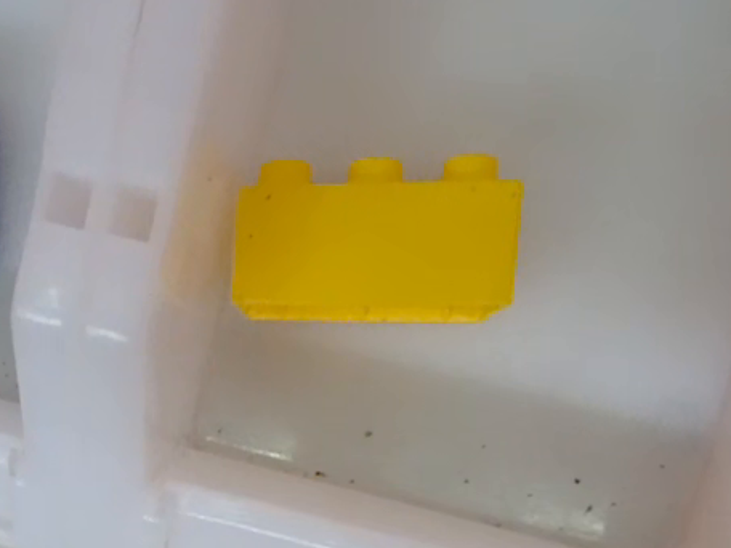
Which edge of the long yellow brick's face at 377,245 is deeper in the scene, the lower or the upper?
upper
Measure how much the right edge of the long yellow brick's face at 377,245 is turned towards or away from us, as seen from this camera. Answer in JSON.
{"direction": "away", "degrees": 2}
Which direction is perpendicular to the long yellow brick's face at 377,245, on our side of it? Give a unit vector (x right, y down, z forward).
[0.02, -0.14, -0.99]
